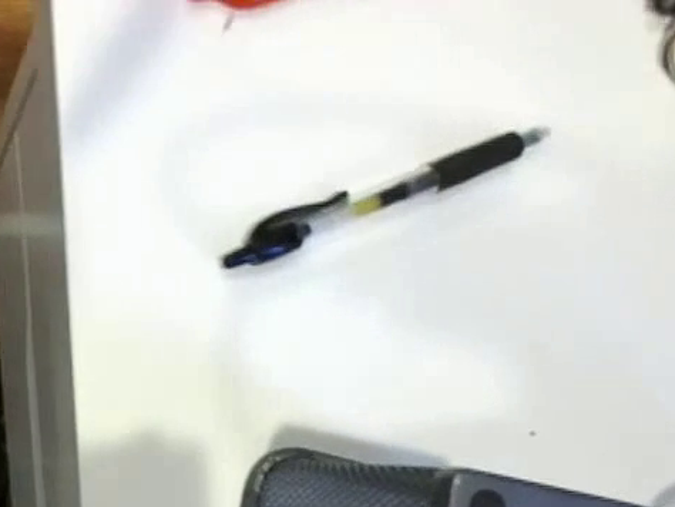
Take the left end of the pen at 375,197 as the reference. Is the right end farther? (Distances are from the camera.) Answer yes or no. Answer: Yes.
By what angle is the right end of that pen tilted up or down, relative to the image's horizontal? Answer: Up by 20°.
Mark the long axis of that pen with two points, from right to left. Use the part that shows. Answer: 548,134 and 219,255
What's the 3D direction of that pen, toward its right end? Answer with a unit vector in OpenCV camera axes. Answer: (0.83, -0.29, 0.47)
